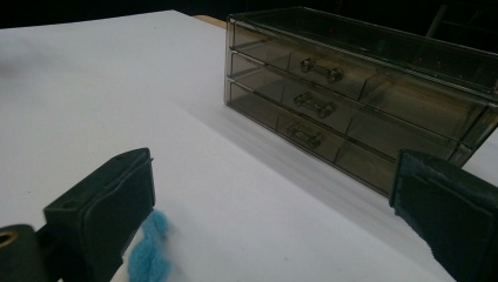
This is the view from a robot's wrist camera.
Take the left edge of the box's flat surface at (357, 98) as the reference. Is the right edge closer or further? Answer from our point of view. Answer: Closer
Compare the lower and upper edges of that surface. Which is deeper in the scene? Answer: Lower
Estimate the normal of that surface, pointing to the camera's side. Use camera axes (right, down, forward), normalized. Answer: [-0.67, 0.37, -0.65]
